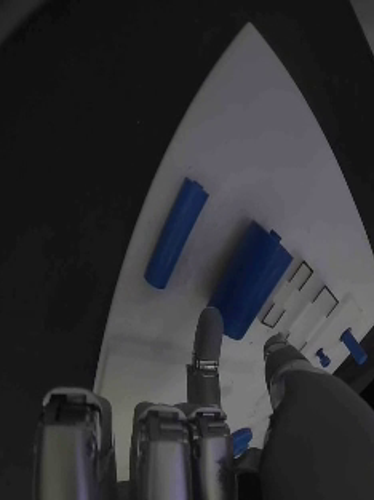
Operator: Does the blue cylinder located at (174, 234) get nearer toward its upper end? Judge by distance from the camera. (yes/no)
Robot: Yes.
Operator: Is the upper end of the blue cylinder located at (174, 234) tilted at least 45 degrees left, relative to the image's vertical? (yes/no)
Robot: No.
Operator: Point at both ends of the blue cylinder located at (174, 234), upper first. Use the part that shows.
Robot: (197, 183) and (153, 286)
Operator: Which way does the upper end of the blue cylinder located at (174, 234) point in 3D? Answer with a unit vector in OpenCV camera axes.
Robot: (0.47, -0.86, -0.20)
